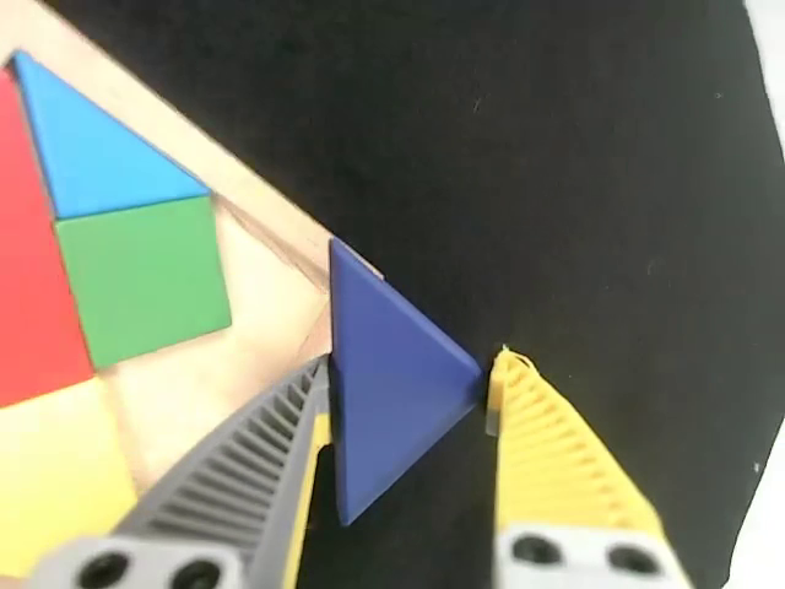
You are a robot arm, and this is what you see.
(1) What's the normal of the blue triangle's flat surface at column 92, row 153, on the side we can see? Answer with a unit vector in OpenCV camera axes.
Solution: [0.63, 0.13, -0.77]
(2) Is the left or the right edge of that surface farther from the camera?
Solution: Right
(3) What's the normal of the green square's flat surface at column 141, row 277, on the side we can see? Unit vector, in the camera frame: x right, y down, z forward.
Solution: [0.62, 0.13, -0.77]
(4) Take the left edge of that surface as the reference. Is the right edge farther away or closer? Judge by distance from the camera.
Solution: Farther away
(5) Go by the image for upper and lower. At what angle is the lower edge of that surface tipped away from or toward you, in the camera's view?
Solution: Away by 6°
